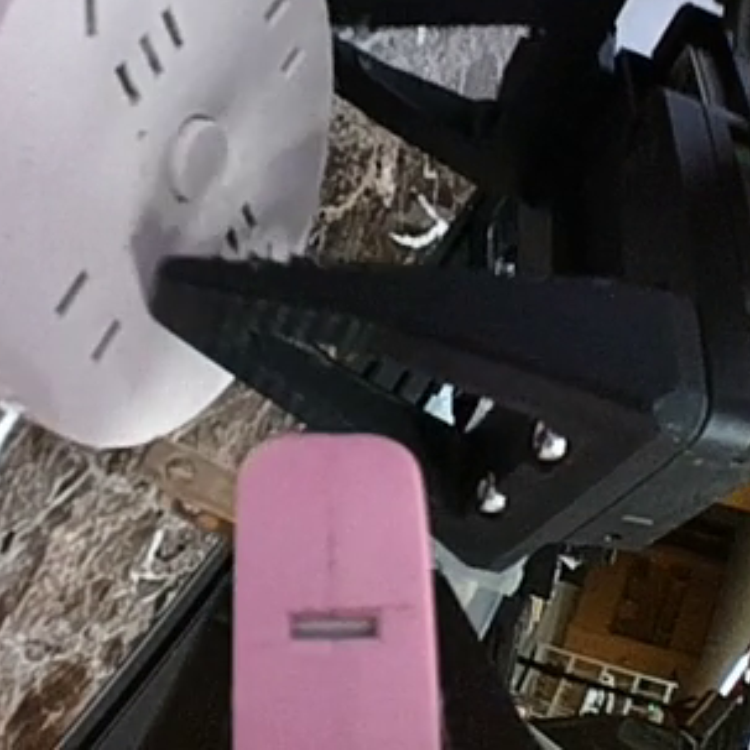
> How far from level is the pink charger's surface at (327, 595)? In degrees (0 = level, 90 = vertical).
80°.
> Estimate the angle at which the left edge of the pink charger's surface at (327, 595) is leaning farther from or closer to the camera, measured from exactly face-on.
3° farther from the camera.
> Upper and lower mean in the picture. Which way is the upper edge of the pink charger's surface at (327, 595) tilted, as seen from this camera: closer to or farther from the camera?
Farther from the camera.
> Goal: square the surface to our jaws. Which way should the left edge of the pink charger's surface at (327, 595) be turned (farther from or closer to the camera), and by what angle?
Turn it 3° closer to the camera.
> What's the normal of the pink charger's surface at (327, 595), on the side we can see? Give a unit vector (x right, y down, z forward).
[-0.01, -0.45, -0.89]
